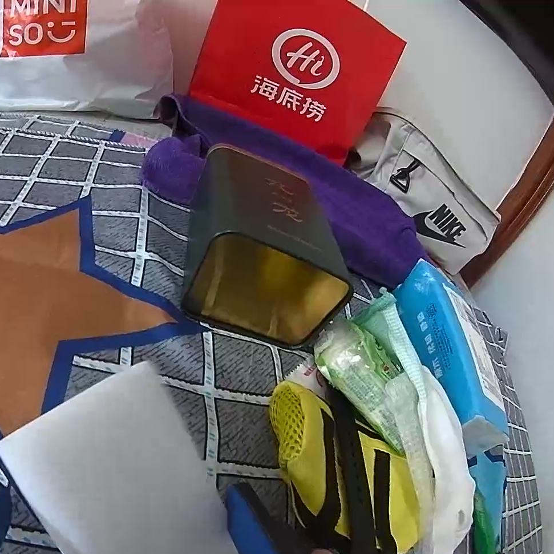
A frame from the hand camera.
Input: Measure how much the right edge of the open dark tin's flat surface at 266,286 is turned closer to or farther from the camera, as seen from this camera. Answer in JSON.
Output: {"direction": "farther", "degrees": 5}
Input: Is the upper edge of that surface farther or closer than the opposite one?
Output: closer
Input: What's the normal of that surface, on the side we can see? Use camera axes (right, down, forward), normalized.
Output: [0.09, 0.67, -0.74]
